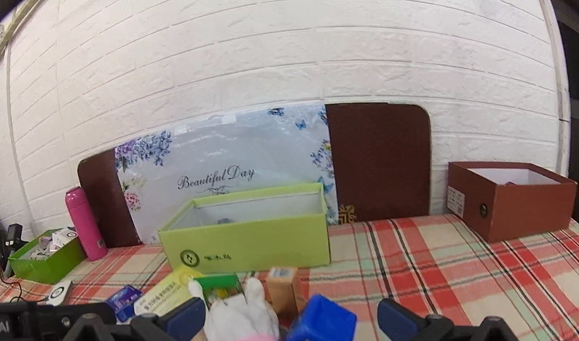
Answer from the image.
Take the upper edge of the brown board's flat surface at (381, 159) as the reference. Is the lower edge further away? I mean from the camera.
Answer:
yes
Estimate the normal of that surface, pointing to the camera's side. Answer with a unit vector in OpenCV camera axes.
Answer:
[-0.07, 0.19, -0.98]
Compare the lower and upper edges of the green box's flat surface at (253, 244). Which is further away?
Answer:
lower
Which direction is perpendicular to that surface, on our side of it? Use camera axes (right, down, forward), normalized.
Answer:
[-0.07, 0.28, -0.96]
